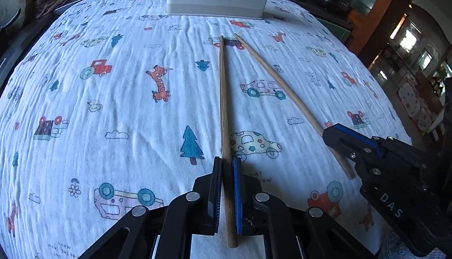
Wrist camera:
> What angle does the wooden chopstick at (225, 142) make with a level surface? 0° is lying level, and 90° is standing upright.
1°
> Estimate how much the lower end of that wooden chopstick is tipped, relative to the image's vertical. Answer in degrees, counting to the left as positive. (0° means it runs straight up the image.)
-3
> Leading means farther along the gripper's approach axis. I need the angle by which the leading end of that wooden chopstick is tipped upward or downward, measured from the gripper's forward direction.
up by 41°
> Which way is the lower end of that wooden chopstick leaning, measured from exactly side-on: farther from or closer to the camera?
closer
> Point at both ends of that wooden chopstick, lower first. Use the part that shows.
(231, 247) and (220, 35)
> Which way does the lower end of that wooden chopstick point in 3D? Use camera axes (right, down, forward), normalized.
(0.04, 0.87, -0.50)
